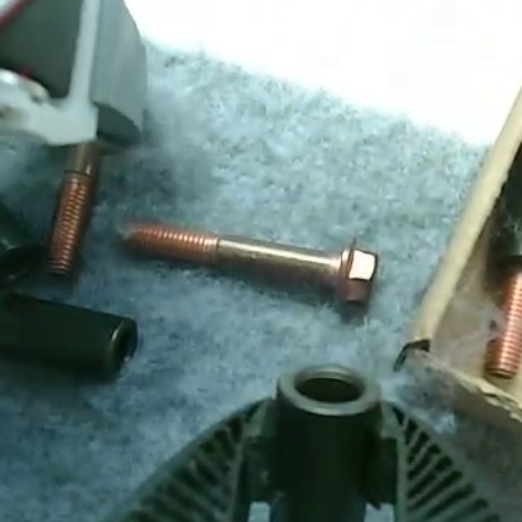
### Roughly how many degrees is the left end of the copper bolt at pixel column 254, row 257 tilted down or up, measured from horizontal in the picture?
up by 11°

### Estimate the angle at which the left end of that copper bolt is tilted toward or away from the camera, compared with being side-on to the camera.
away by 15°

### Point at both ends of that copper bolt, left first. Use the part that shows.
column 124, row 233 and column 374, row 280

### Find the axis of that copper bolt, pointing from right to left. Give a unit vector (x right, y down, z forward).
[-0.96, -0.18, 0.24]

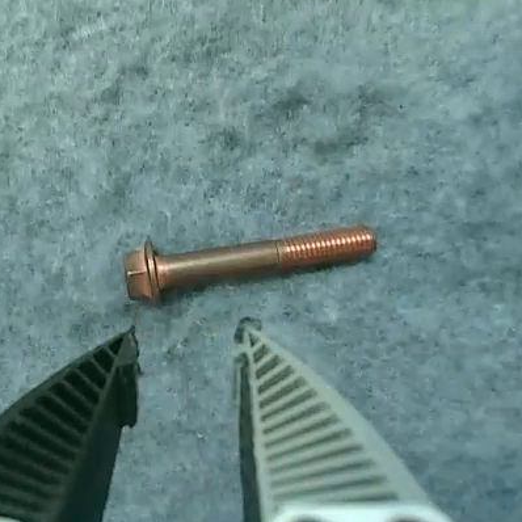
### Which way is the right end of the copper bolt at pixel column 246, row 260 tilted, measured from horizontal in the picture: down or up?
up

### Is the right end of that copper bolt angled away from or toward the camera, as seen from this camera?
away

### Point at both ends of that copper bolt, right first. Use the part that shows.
column 377, row 239 and column 125, row 280

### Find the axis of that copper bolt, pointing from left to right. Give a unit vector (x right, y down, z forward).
[0.97, -0.16, 0.19]

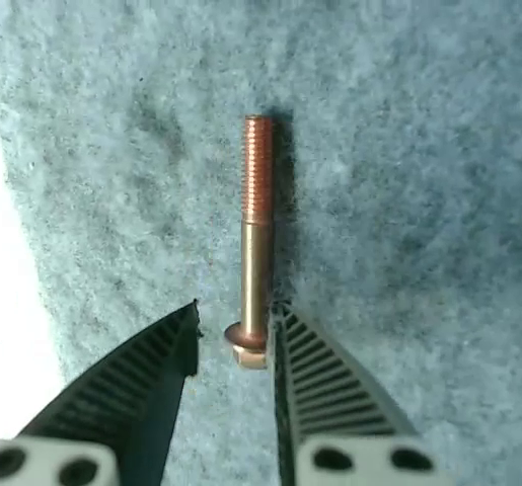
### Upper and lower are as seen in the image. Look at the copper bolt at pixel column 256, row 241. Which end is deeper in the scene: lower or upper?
lower

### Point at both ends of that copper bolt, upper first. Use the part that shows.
column 260, row 114 and column 251, row 367

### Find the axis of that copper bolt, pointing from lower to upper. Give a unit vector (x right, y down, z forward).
[0.04, -0.97, -0.26]

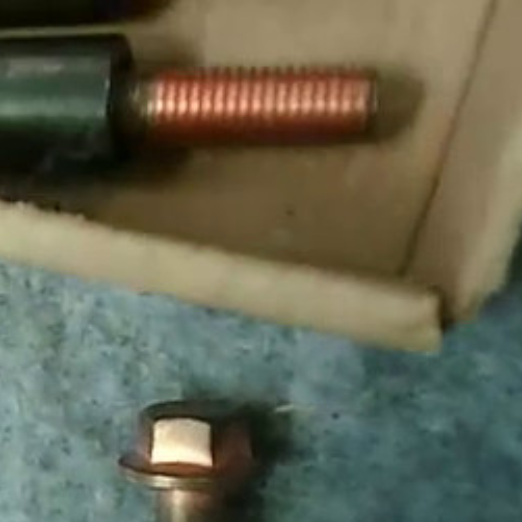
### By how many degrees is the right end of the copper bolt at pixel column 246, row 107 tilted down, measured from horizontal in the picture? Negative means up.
-2

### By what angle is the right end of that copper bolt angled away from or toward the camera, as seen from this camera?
toward by 4°

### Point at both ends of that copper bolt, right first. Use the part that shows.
column 376, row 102 and column 123, row 112

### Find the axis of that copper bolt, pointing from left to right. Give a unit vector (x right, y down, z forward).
[1.00, 0.04, -0.04]

